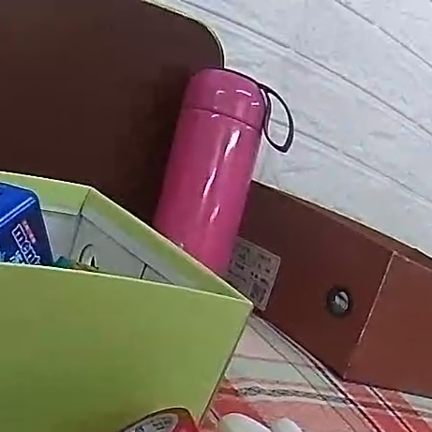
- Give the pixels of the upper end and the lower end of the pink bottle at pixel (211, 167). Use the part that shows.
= (231, 71) and (187, 264)
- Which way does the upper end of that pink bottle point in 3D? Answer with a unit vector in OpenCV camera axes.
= (0.27, -0.96, 0.11)
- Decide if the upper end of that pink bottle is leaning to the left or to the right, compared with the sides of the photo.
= To the right.
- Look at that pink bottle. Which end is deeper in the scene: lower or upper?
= The upper end.
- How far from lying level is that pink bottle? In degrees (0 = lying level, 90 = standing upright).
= 75 degrees.
